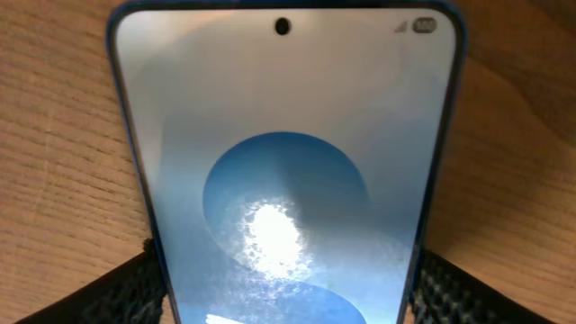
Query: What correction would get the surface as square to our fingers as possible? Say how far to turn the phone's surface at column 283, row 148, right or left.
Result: turn it 2 deg right
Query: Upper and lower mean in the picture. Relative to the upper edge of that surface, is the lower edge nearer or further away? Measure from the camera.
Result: further away
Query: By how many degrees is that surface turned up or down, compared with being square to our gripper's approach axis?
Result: 3 deg up
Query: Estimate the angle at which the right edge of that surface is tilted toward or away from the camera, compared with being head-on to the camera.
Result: 4 deg toward
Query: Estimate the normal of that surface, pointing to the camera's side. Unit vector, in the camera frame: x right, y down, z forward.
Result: [-0.05, 0.39, -0.92]
